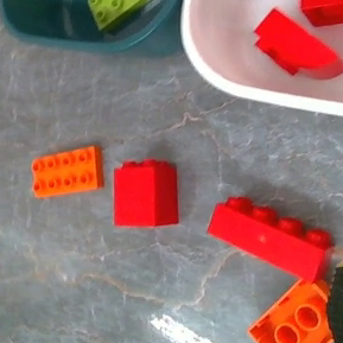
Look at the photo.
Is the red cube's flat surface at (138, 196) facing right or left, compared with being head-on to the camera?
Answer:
left
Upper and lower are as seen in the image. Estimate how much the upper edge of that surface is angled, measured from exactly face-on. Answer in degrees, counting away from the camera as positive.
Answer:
1
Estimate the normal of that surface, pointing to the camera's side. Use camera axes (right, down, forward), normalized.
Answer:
[-0.49, -0.05, -0.87]
